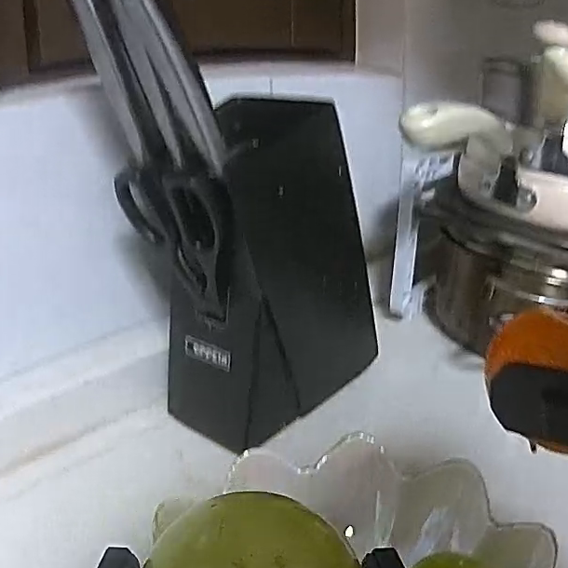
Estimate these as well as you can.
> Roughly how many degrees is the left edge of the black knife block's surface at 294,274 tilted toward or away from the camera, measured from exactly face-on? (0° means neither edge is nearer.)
52° toward the camera.
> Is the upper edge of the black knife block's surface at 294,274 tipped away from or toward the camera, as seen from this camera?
Toward the camera.
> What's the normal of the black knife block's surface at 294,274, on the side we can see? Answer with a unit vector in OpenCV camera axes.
(0.75, 0.27, -0.60)
